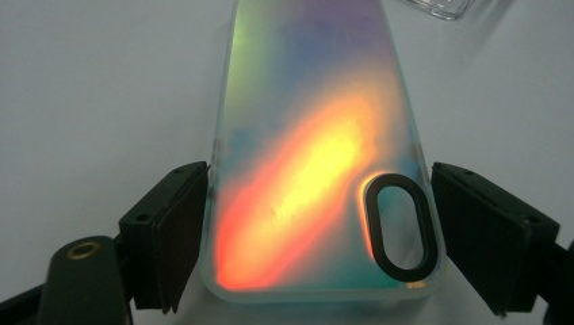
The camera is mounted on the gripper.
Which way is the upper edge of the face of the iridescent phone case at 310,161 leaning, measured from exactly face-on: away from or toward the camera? Away.
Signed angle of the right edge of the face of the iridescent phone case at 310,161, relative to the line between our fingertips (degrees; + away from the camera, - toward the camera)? -1
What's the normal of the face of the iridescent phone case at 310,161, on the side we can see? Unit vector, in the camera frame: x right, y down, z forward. x=-0.02, y=-0.49, z=-0.87
